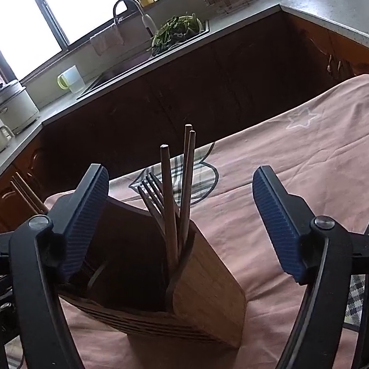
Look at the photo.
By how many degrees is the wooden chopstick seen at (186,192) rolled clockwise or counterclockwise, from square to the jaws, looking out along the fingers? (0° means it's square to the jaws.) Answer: Clockwise by 3 deg.
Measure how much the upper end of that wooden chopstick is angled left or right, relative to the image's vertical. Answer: Right by 4 deg.
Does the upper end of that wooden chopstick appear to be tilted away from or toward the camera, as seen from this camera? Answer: Toward.
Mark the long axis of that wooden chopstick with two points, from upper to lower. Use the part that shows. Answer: (190,129) and (181,254)
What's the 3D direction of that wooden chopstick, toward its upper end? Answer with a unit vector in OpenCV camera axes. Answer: [0.06, -0.89, -0.45]
